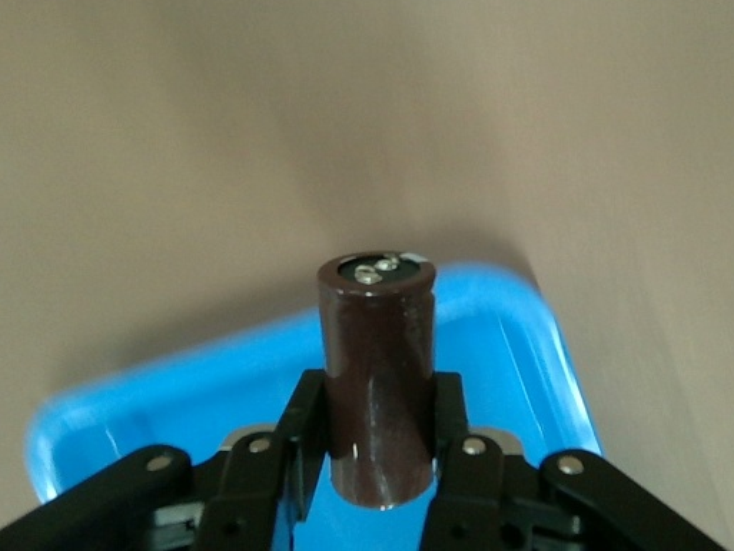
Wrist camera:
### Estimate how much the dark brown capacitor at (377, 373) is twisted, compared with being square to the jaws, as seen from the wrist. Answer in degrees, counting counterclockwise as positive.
0

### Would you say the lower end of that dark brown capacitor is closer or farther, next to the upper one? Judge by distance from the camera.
Farther

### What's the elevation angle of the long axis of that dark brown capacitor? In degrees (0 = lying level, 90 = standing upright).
2 degrees

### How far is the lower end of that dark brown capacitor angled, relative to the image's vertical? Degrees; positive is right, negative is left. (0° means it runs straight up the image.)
2

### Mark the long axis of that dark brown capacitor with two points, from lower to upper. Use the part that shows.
(381, 509) and (373, 252)

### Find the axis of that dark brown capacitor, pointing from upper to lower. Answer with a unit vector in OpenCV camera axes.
x=0.03, y=0.96, z=0.29

